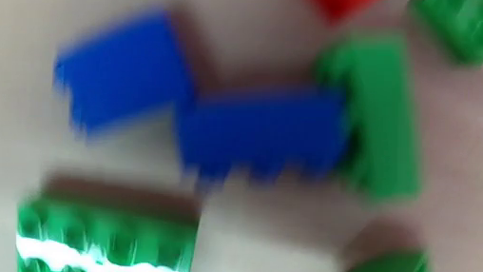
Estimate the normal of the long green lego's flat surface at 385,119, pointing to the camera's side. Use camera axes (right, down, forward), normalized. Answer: [0.06, 0.07, -1.00]
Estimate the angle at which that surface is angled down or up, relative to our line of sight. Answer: 1° down.
